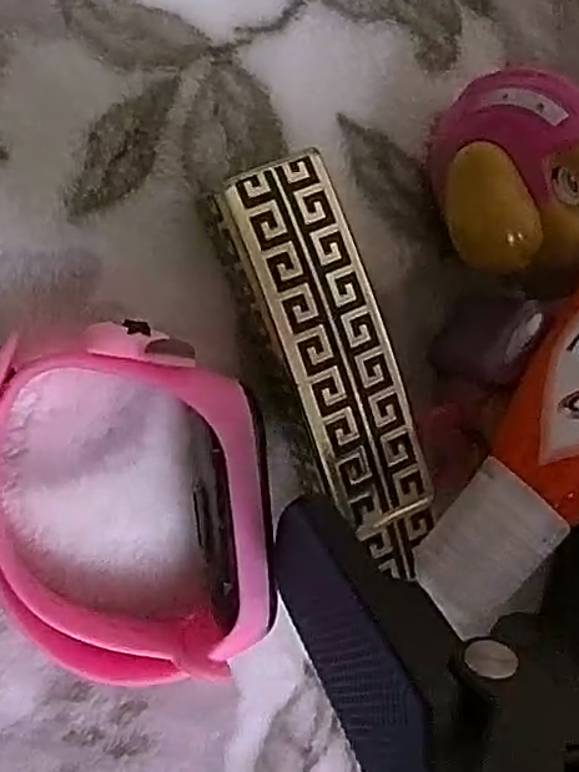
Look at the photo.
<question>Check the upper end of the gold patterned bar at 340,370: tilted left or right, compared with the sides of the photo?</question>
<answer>left</answer>
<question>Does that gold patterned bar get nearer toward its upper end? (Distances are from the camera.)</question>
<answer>yes</answer>
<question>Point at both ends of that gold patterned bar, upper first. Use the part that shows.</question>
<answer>254,167 and 411,577</answer>
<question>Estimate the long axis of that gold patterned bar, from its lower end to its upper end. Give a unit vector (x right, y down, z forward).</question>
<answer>x=-0.37, y=-0.91, z=-0.16</answer>
